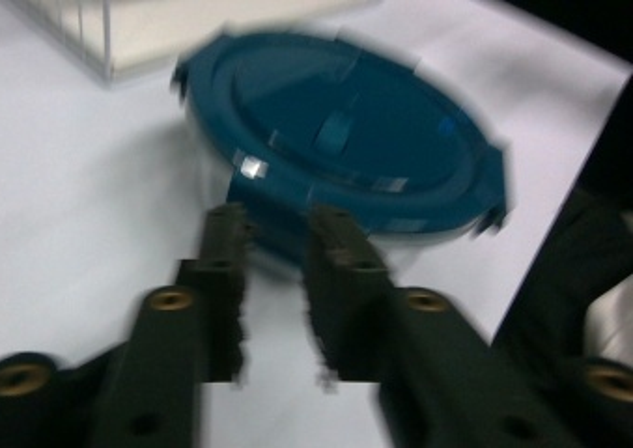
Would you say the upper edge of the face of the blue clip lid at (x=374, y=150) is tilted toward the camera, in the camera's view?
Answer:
No.
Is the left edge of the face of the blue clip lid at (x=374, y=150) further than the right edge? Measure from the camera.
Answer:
No.
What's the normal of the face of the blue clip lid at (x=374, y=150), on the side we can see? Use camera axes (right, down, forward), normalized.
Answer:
(0.42, -0.53, -0.73)
